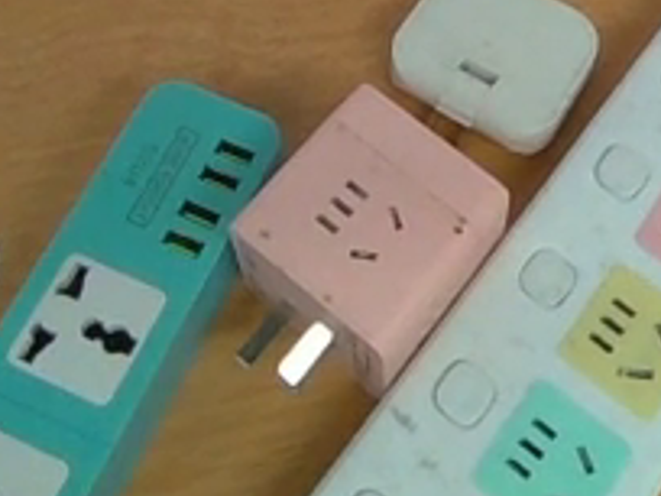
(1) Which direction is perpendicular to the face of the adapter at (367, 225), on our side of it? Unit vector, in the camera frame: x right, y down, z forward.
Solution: [-0.06, -0.33, -0.94]
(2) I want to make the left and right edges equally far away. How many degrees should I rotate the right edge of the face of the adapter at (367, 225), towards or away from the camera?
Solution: turn it away from the camera by 2°
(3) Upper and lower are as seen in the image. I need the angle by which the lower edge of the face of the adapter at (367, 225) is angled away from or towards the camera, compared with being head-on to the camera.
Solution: towards the camera by 20°
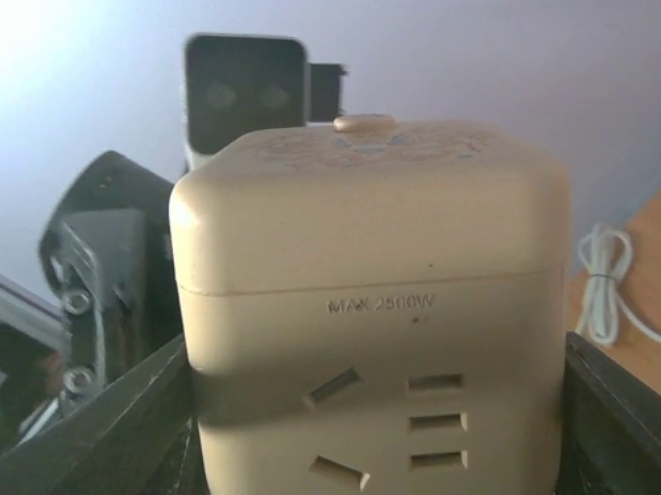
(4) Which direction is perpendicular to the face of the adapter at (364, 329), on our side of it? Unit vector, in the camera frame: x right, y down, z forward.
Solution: [-0.03, 0.37, -0.93]
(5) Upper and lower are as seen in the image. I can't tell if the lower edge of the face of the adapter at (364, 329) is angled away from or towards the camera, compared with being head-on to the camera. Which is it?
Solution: away from the camera
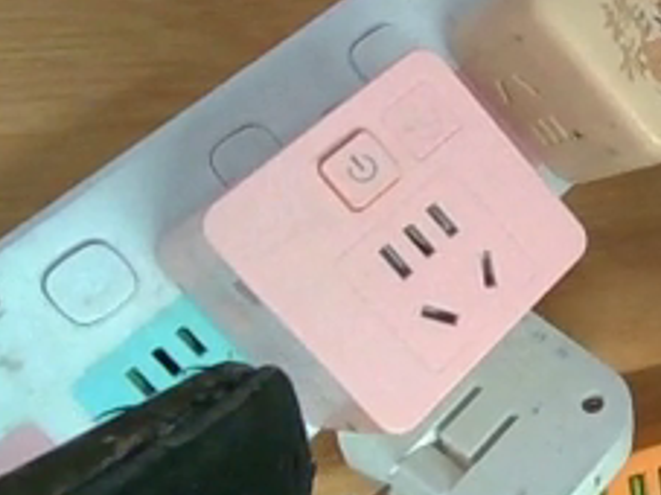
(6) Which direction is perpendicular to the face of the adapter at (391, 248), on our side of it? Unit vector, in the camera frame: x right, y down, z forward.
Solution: [0.24, -0.08, -0.97]
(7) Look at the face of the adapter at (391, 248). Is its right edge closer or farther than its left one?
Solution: farther
